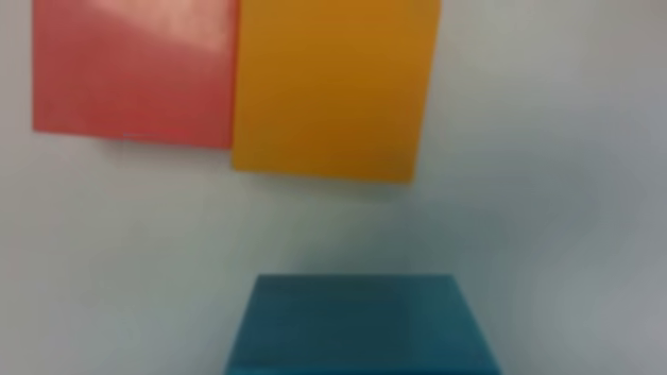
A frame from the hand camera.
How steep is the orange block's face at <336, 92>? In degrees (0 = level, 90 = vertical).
2°

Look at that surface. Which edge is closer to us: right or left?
the left edge

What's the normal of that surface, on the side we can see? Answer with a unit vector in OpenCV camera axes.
x=0.16, y=0.16, z=-0.97

